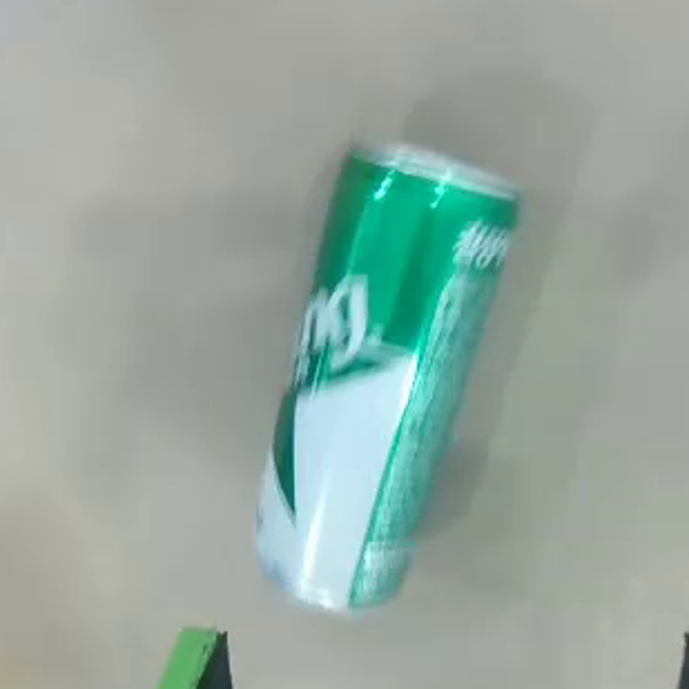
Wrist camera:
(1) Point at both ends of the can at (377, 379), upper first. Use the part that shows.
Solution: (433, 152) and (321, 606)
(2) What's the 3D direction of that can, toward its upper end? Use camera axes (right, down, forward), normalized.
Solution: (0.22, -0.95, -0.24)
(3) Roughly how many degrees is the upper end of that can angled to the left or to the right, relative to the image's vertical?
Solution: To the right by 14°.
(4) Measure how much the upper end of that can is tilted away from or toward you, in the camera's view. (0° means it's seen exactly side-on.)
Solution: Toward me by 17°.
